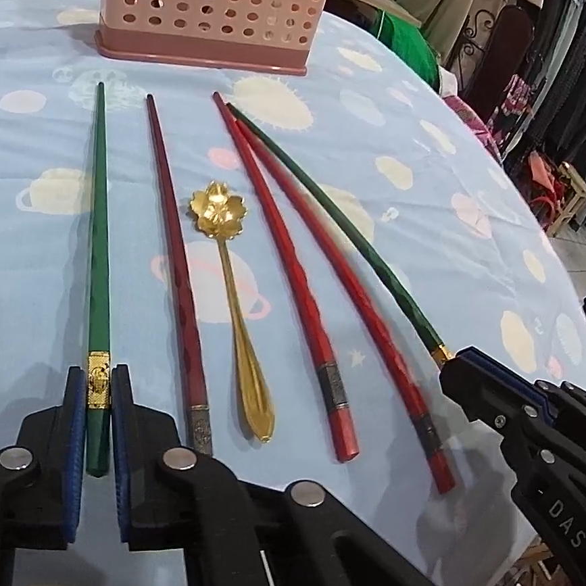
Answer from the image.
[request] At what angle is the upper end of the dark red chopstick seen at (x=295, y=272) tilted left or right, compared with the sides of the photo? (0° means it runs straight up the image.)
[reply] 20° left
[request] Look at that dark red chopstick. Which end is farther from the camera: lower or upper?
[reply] upper
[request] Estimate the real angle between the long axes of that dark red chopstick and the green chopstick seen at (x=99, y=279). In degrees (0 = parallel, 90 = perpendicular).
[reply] 6°
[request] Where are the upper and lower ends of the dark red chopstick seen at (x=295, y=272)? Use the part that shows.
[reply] (x=215, y=93) and (x=348, y=460)
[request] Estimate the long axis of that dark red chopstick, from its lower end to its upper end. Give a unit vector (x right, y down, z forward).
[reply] (-0.30, -0.84, 0.46)
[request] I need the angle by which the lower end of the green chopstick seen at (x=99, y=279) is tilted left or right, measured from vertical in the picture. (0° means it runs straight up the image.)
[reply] 0°
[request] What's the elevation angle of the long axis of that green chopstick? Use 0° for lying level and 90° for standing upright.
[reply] 6°
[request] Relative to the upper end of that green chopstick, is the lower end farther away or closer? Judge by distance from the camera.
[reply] closer
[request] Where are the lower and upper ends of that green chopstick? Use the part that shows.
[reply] (x=98, y=476) and (x=99, y=82)
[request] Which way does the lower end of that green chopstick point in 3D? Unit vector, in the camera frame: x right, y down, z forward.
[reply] (0.29, 0.78, -0.55)
